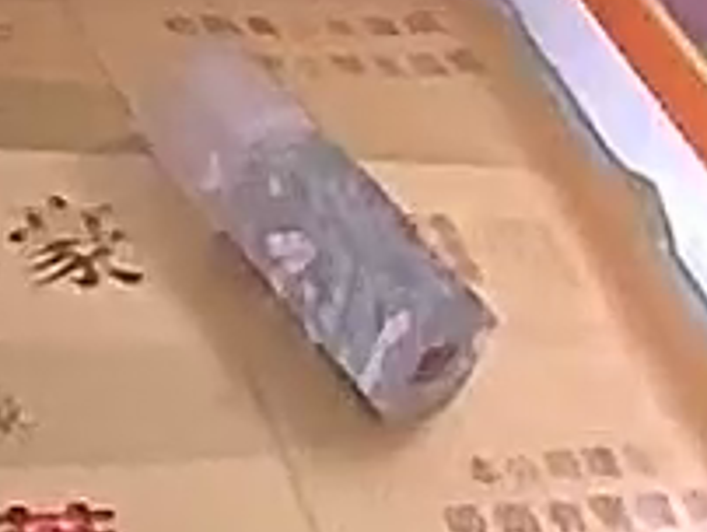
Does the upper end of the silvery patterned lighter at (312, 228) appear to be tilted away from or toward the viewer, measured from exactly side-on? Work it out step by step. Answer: Ends: upper (166, 62); lower (456, 395)
Axis, lower to upper (right, down, forward): x=-0.59, y=-0.67, z=0.45
Result: Away
